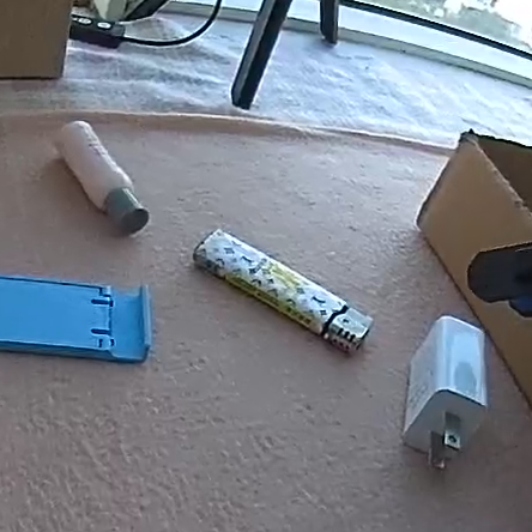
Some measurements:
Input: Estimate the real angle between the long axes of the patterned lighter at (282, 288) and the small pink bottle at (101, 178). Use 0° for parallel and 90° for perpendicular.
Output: 27 degrees
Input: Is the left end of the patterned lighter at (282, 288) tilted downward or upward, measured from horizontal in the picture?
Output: upward
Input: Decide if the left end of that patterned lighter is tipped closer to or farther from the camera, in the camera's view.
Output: farther from the camera
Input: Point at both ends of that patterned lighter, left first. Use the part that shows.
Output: (199, 240) and (365, 339)
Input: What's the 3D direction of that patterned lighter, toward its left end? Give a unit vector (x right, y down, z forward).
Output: x=-0.85, y=-0.50, z=0.18
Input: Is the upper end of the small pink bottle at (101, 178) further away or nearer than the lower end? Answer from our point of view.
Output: further away
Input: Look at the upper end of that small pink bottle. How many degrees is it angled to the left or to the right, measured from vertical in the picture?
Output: 36 degrees to the left
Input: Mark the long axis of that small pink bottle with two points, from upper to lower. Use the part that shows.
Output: (64, 126) and (139, 231)
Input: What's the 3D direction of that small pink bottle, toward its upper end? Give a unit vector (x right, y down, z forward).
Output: x=-0.53, y=-0.71, z=0.46
